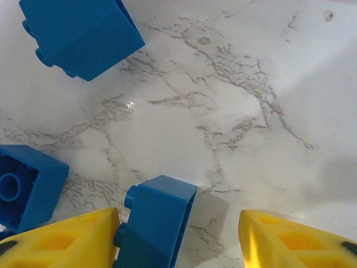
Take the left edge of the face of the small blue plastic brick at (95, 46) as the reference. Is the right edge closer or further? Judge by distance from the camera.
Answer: further
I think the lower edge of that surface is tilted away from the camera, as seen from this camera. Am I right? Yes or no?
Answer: yes
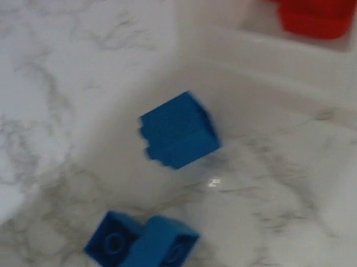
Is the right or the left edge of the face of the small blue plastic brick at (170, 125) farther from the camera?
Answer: left
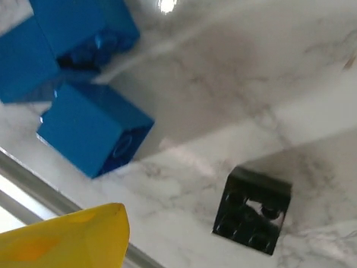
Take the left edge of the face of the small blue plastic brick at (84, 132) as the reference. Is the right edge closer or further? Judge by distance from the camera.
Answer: closer
